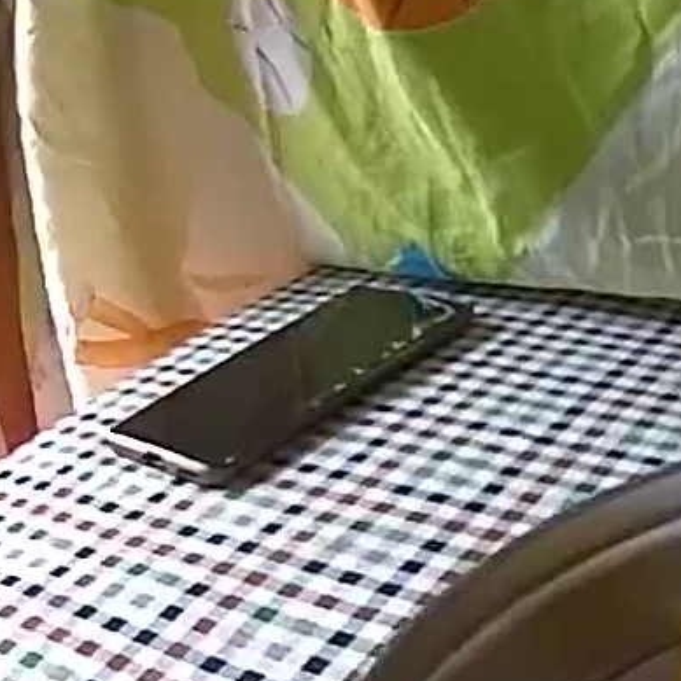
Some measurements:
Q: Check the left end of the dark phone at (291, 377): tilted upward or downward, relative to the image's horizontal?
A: down
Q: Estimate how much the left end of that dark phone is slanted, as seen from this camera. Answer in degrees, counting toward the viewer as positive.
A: 34
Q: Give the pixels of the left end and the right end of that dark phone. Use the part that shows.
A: (129, 474) and (459, 287)
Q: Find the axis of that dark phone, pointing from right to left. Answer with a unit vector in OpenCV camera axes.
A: (-0.72, 0.36, -0.59)
